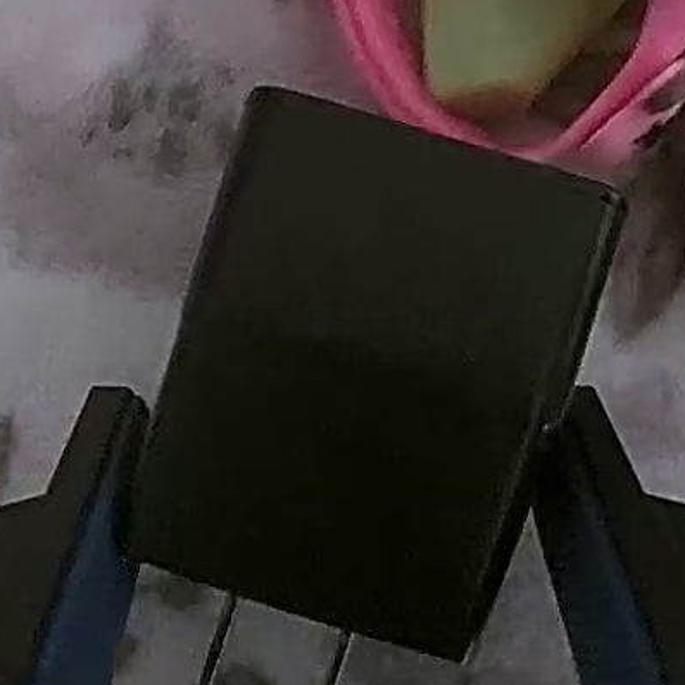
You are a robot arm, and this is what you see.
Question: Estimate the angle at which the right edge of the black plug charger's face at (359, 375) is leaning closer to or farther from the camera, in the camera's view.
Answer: closer by 1 degree

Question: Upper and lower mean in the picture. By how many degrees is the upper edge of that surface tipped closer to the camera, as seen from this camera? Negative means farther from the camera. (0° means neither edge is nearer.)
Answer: -2

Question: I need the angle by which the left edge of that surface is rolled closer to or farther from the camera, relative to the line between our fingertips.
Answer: farther by 4 degrees

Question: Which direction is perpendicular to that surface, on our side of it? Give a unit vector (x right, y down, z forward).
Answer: [-0.04, -0.06, -1.00]

